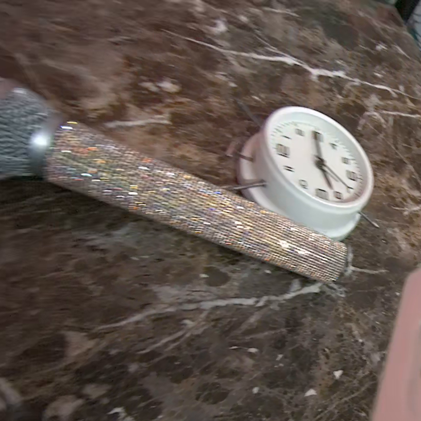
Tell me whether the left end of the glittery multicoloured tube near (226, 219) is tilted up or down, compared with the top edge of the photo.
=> Up.
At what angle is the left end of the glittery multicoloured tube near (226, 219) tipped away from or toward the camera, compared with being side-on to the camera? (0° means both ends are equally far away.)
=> 2° toward.
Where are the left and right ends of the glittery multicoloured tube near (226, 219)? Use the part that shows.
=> (49, 144) and (344, 269)
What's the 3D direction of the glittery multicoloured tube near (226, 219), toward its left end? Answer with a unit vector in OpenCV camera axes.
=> x=-0.92, y=-0.38, z=0.00
